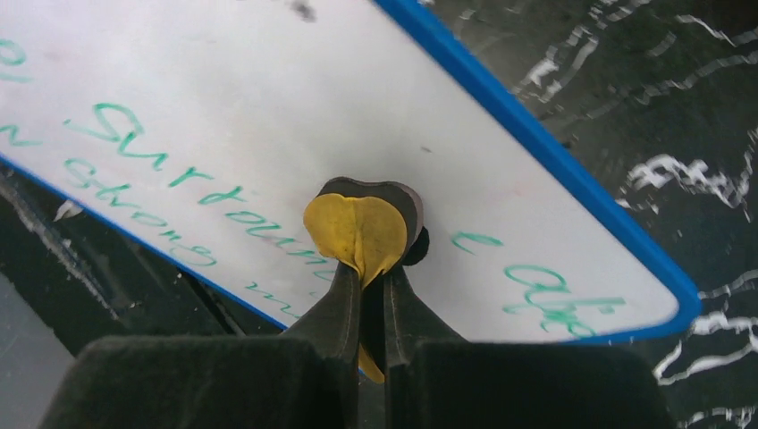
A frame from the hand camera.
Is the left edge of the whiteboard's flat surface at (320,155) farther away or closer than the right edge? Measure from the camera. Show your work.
Normal (right, down, forward): [-0.30, 0.71, -0.63]
Result: Farther away
